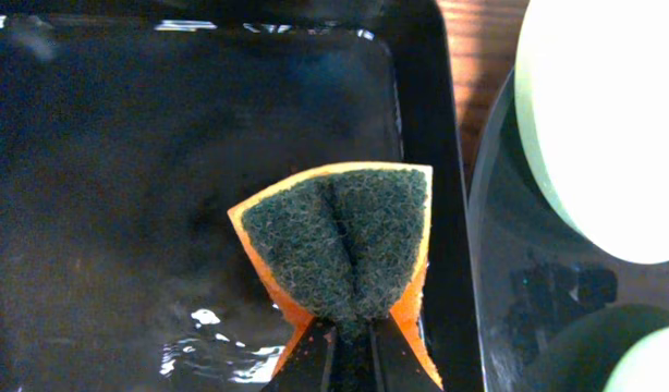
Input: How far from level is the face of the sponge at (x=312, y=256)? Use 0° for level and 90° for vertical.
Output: 13 degrees
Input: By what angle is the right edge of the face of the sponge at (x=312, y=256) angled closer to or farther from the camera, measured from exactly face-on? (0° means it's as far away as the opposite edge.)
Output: 3 degrees closer
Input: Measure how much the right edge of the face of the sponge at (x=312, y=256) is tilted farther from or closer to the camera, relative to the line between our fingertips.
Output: 3 degrees farther
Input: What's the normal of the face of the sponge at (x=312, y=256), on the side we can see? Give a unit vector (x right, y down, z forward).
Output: (0.01, -0.12, -0.99)
